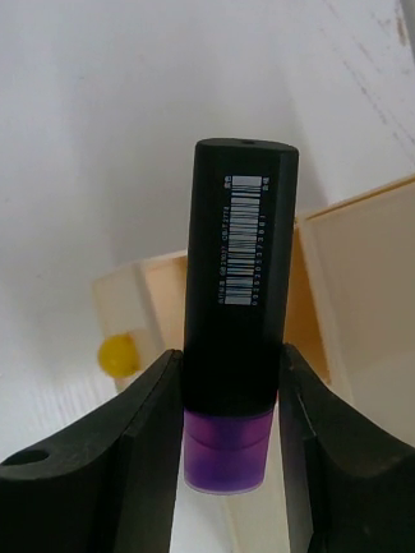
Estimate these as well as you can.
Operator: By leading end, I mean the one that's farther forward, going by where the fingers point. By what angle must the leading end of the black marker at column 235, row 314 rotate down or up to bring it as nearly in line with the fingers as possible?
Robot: Turn it 60° down
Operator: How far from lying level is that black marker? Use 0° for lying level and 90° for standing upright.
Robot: 25°
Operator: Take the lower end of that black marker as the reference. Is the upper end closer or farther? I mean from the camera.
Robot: Closer
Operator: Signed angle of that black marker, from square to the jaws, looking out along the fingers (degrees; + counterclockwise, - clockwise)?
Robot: -6
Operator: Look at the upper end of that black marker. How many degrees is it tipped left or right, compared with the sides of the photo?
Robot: 4° right
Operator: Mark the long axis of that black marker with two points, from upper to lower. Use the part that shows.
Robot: column 247, row 140 and column 224, row 493
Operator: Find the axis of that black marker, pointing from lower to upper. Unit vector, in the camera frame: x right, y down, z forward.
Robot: (0.04, -0.94, -0.33)
